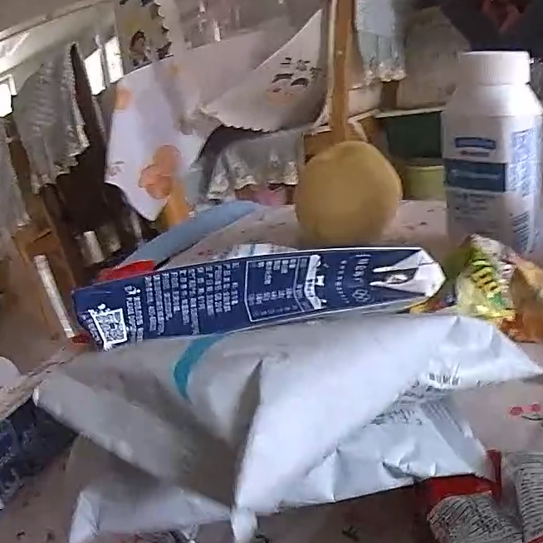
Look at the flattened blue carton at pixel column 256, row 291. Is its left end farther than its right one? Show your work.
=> Ends: left column 74, row 328; right column 443, row 276
Axis, right to left (right, down, forward): (-0.98, 0.07, -0.16)
Result: No.
